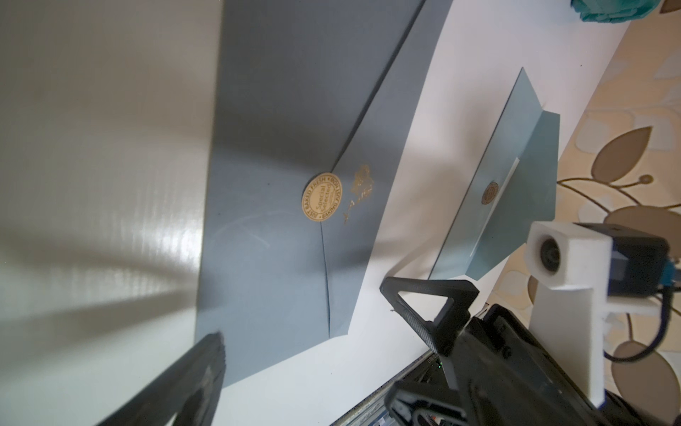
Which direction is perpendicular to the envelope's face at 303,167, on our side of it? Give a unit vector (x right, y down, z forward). (0.60, 0.41, -0.69)
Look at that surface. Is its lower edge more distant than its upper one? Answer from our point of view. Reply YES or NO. YES
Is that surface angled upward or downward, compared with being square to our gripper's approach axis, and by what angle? 4° downward
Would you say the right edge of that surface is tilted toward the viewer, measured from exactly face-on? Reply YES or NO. NO
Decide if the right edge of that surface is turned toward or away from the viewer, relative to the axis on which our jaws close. away from the viewer
